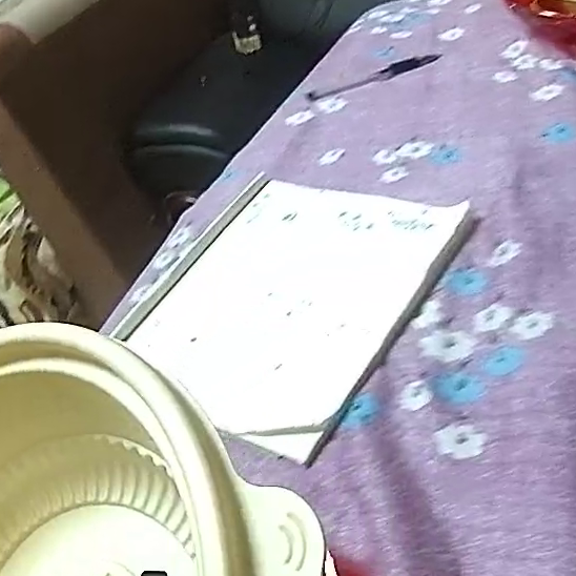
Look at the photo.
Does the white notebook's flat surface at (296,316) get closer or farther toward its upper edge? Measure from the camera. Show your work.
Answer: Normal (right, down, forward): [-0.36, -0.71, -0.61]
Result: Farther.
